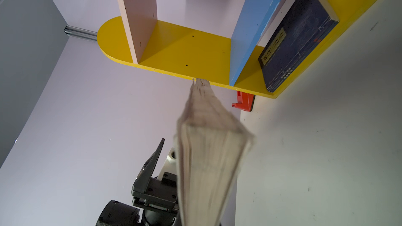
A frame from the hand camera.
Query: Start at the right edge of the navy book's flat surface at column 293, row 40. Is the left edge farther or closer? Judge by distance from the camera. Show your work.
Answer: Normal (right, down, forward): x=-0.98, y=-0.10, z=-0.17
Result: farther
